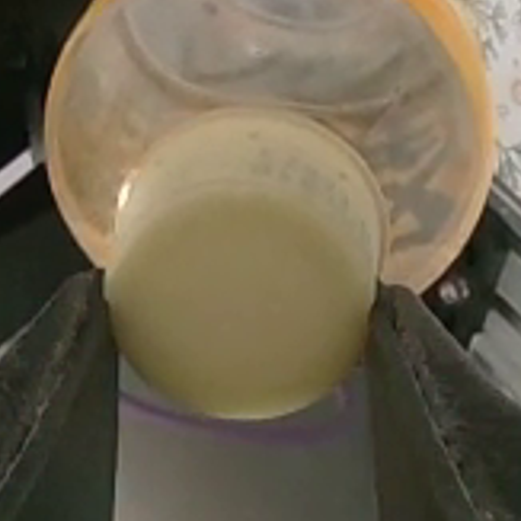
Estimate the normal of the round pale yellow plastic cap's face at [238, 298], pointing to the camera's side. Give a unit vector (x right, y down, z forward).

[0.03, 0.26, -0.97]

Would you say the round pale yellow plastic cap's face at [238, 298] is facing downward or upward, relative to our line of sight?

Downward.

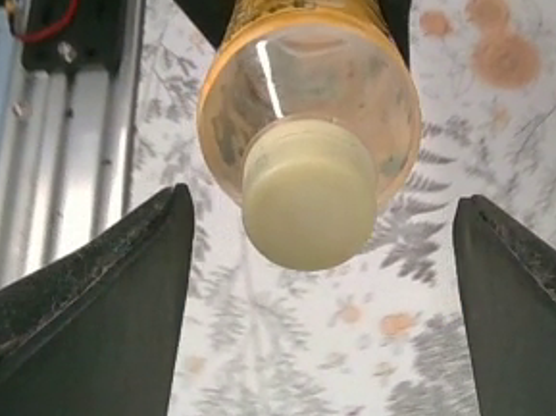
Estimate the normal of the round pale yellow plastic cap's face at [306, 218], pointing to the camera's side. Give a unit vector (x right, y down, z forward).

[0.02, 0.49, -0.87]

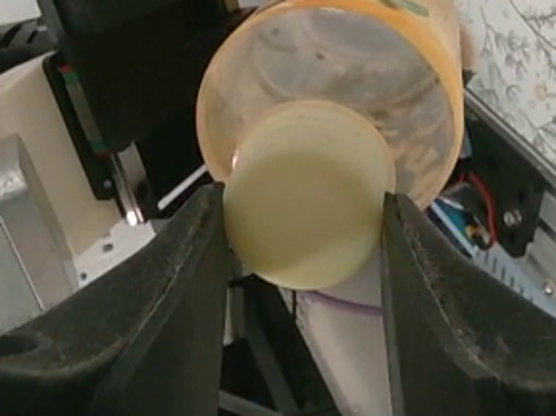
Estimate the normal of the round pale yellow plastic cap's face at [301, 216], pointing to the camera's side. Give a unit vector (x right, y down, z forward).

[-0.11, 0.43, -0.90]

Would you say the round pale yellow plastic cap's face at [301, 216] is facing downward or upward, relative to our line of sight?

Downward.

